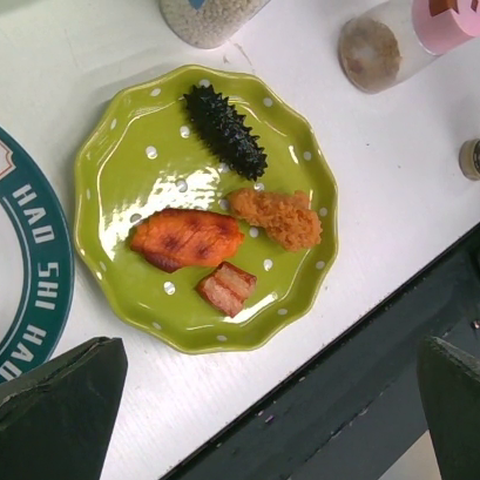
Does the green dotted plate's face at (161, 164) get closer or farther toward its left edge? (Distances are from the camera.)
Closer.

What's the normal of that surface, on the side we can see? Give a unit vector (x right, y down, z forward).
[0.44, -0.05, -0.90]

